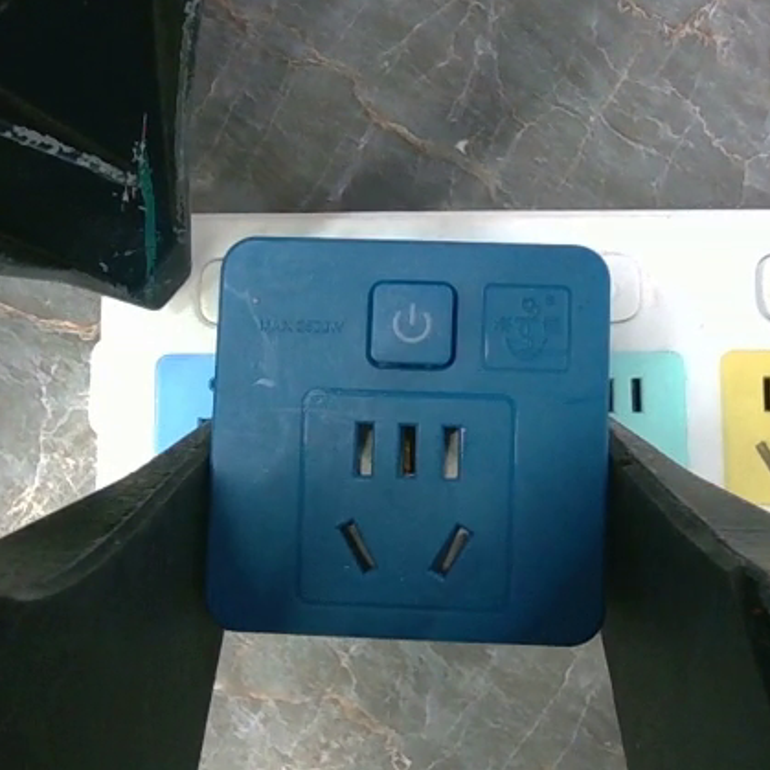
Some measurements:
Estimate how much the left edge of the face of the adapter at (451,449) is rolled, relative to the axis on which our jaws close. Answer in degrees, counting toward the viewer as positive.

0

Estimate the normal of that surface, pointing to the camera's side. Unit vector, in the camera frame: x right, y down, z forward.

[-0.05, -0.06, -1.00]

